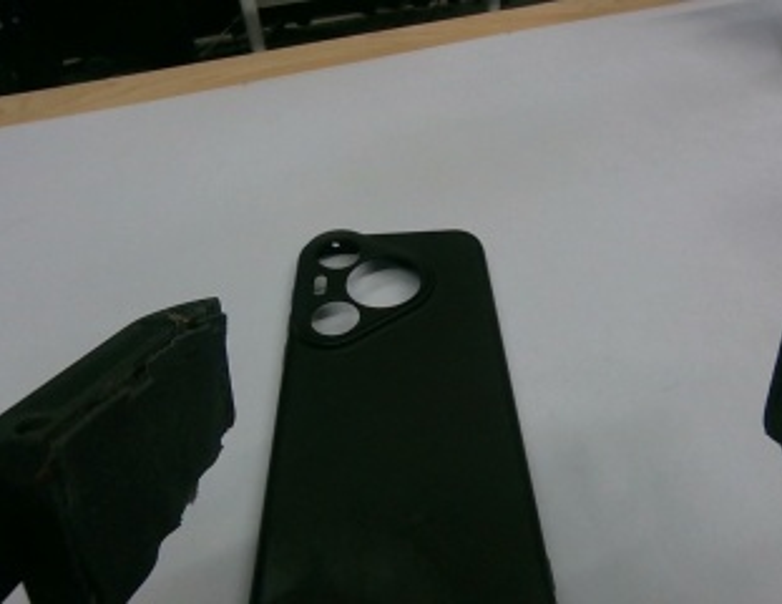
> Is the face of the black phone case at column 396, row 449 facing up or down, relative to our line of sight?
Up
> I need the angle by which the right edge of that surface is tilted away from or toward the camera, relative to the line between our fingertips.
Away by 1°
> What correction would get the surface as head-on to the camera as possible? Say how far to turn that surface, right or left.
Turn it right by 4°
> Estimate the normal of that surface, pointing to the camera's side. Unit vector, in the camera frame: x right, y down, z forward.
x=-0.06, y=-0.69, z=-0.72
